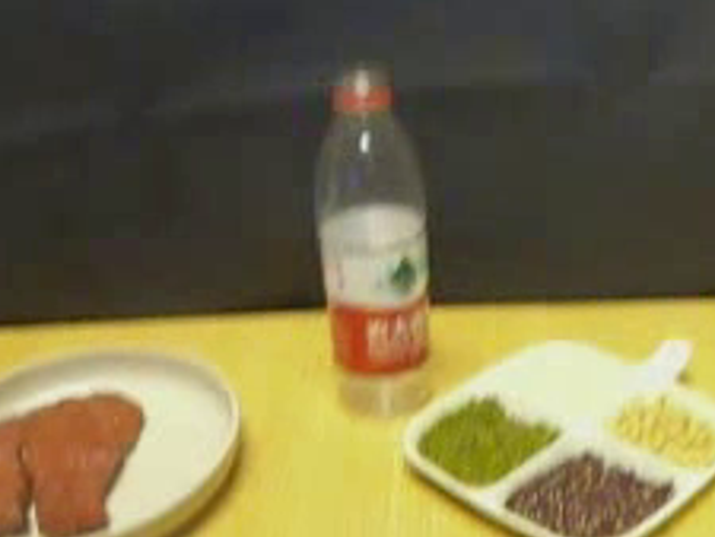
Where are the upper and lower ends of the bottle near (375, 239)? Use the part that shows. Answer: (359, 65) and (389, 414)
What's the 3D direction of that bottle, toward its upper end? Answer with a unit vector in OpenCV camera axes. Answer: (-0.07, -0.95, -0.31)
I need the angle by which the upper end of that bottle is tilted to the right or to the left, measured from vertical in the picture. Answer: To the left by 5°
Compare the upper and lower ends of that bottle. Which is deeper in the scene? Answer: The lower end
